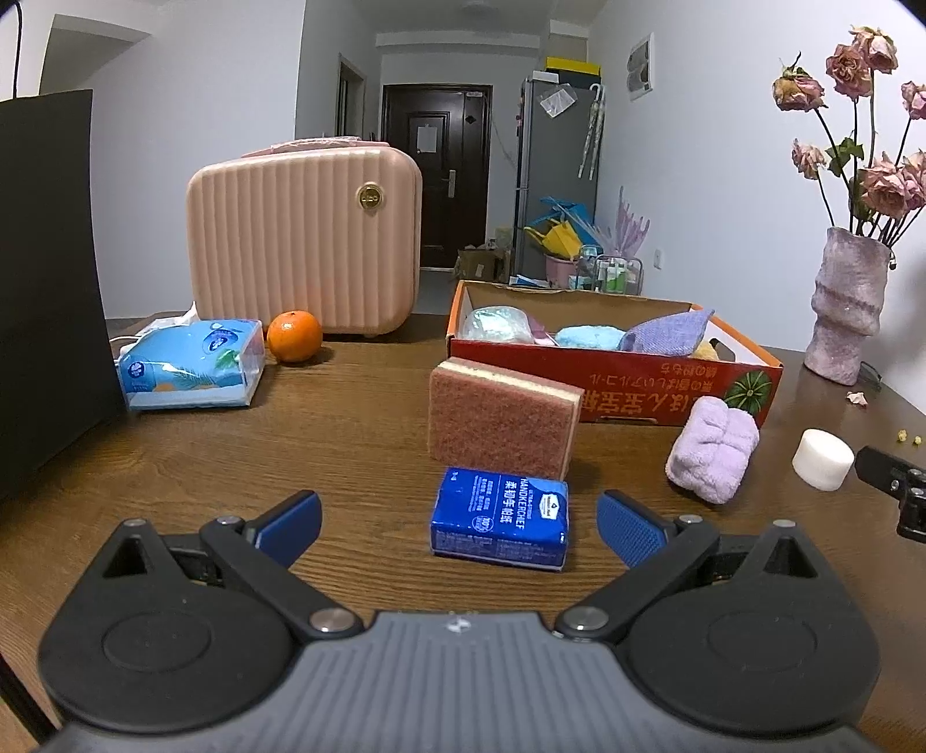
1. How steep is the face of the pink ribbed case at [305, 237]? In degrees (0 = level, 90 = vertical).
90 degrees.
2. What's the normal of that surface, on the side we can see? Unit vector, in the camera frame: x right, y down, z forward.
[0.01, 0.42, -0.91]
